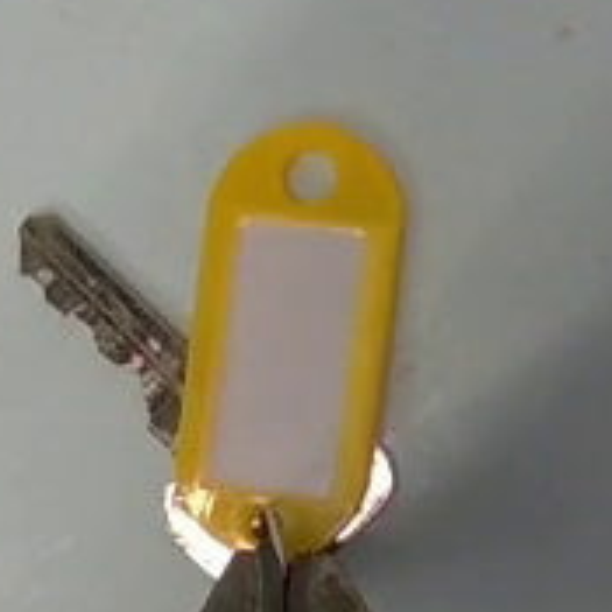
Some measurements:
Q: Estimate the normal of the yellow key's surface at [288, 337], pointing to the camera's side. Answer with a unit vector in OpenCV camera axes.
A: (-0.15, -0.12, -0.98)
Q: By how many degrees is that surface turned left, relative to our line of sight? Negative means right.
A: 10
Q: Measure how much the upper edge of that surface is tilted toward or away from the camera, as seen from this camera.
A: 5 degrees away from the camera
